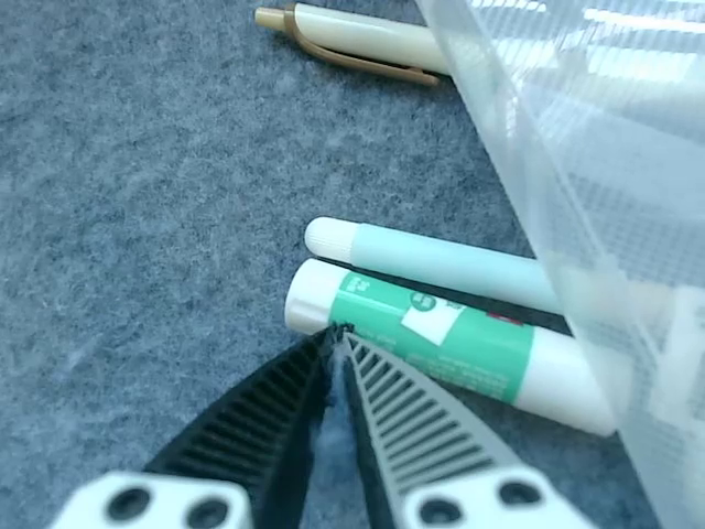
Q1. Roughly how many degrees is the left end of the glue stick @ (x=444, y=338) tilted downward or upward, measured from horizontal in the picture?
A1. Up by 22 degrees

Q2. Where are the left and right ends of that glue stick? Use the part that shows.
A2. (x=293, y=279) and (x=622, y=409)

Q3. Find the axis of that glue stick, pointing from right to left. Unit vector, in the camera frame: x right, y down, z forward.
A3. (-0.91, -0.34, 0.25)

